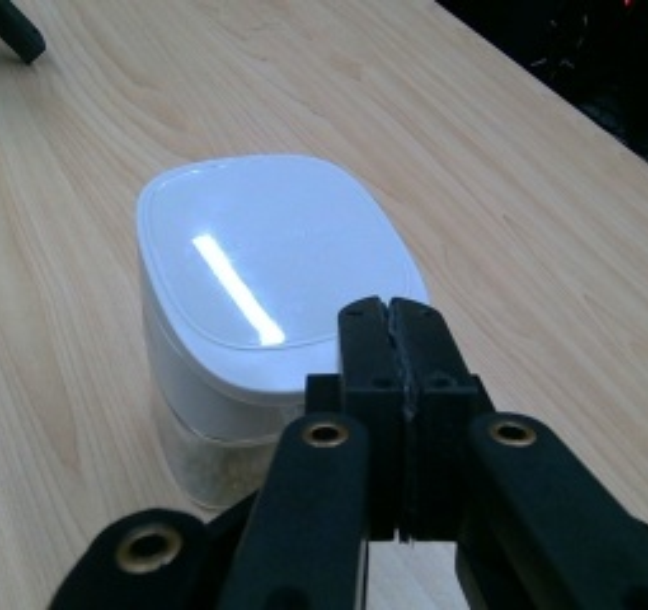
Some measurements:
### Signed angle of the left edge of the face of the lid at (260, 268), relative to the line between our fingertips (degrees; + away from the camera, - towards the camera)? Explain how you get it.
Normal (right, down, forward): (0.19, -0.58, -0.79)
Line between the fingertips: (1.00, 0.01, -0.02)
Result: -12

